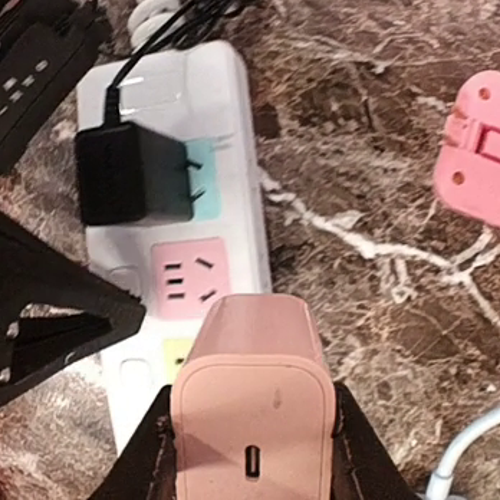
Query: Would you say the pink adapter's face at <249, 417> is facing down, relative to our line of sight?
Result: Yep
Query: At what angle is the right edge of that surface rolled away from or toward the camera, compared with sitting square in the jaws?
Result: 3° toward the camera
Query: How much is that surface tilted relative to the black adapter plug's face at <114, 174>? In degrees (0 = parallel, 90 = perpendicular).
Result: 9°
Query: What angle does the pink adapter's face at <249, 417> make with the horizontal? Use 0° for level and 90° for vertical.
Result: 9°
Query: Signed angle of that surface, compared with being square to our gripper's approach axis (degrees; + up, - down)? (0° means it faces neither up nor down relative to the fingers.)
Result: 28
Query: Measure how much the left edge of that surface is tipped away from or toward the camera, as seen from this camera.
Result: 5° away from the camera
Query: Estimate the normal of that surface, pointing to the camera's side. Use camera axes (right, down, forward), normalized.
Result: x=-0.07, y=0.14, z=-0.99
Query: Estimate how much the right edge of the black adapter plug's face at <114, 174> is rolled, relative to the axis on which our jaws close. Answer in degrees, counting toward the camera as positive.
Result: 11
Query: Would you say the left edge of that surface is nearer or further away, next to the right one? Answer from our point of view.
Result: Further away
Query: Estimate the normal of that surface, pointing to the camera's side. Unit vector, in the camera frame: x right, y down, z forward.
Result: x=-0.20, y=0.05, z=-0.98
